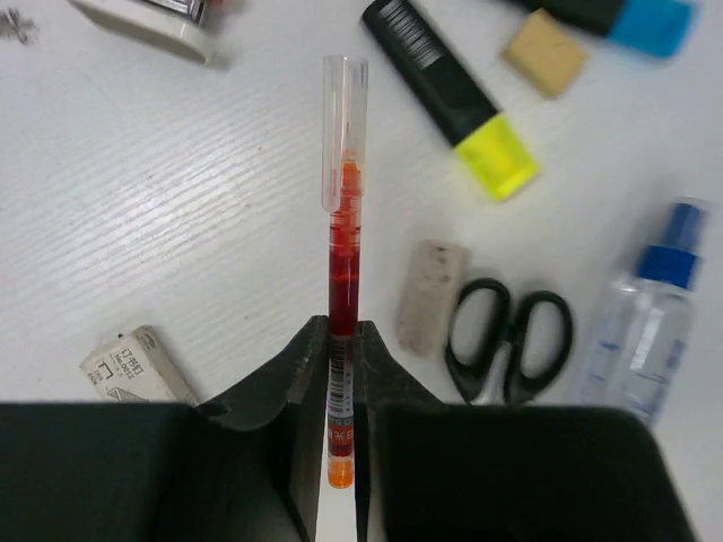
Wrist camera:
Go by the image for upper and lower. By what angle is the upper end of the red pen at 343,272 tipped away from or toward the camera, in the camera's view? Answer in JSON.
{"direction": "toward", "degrees": 14}
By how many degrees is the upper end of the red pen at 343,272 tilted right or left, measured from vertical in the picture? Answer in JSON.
{"direction": "right", "degrees": 1}
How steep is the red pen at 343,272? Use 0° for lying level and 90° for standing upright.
7 degrees.
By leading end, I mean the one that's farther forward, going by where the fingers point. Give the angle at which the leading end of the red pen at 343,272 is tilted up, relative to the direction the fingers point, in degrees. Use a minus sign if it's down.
51
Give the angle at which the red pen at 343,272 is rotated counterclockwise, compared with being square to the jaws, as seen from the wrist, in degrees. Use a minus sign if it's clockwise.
-2
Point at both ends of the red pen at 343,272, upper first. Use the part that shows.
348,56 and 338,487
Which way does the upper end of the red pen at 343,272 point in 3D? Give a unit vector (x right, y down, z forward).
(0.03, -0.98, -0.19)
